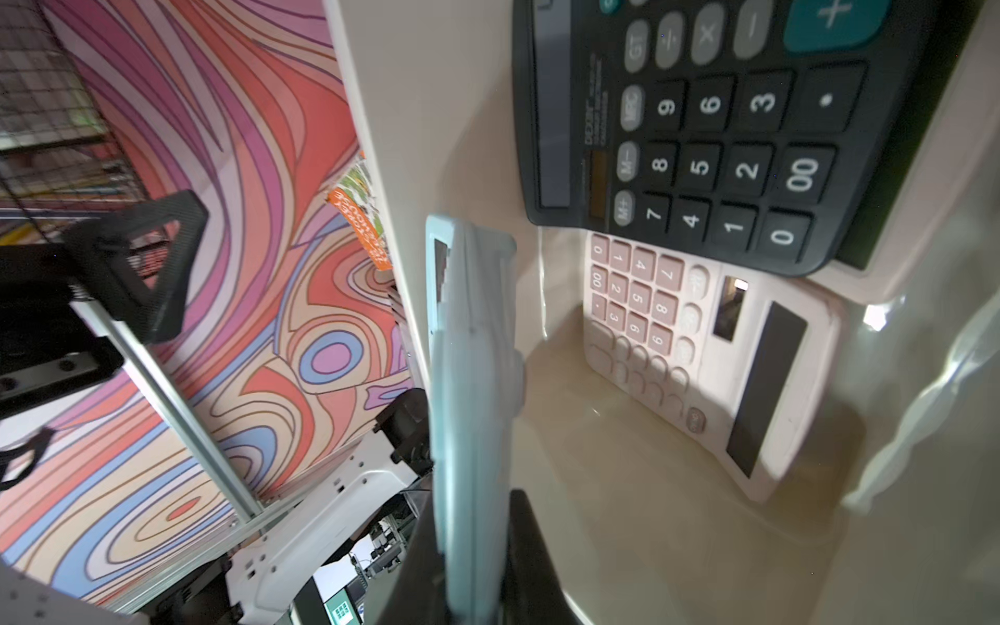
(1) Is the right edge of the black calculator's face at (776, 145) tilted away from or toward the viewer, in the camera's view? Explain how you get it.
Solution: Normal (right, down, forward): x=-0.68, y=0.43, z=-0.59
Result: Toward the viewer.
